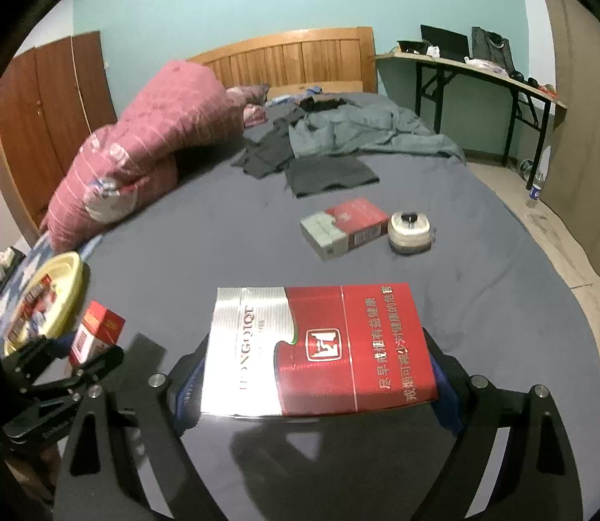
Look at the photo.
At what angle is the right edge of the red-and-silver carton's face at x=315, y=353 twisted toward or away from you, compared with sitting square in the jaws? 1 degree away.
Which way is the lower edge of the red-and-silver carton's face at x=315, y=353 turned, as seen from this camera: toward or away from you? Toward.
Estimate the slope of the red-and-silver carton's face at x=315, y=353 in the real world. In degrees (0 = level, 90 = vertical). 9 degrees.
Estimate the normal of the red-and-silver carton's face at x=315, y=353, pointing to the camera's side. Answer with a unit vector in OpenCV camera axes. x=-0.02, y=-0.68, z=-0.73
